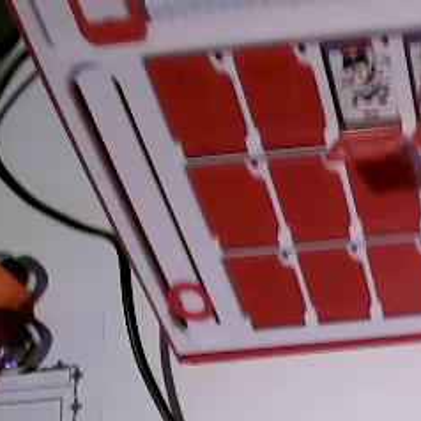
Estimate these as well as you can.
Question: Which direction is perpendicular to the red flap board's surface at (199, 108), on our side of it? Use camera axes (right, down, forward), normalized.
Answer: x=-0.28, y=0.38, z=-0.88

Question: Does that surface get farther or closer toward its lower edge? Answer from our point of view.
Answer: farther

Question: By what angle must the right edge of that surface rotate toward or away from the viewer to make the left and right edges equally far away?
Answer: turn it away from the viewer by 18°

